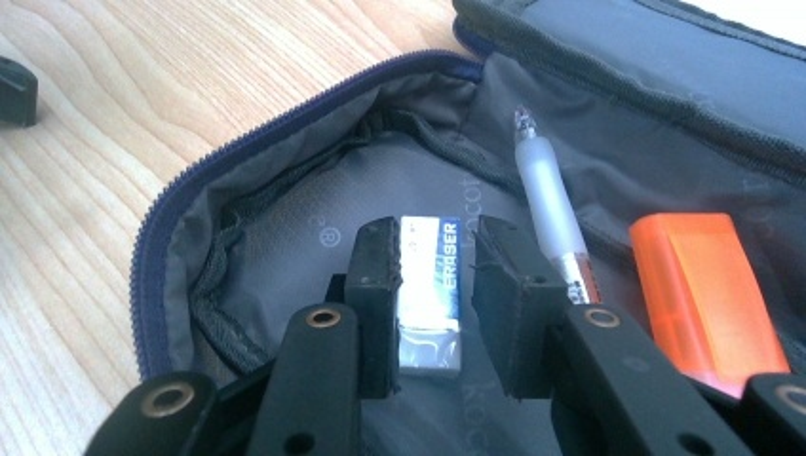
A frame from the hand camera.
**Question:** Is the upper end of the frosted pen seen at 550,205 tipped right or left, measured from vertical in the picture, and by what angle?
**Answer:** 20 degrees left

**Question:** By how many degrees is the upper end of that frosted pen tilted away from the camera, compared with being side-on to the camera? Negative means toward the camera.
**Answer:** 27

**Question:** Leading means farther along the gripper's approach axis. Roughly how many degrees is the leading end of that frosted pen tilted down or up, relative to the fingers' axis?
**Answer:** 44 degrees up

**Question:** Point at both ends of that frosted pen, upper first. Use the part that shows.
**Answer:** 515,109 and 586,304

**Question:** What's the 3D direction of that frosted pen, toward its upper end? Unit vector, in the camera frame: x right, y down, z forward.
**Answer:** x=-0.14, y=-0.88, z=0.46

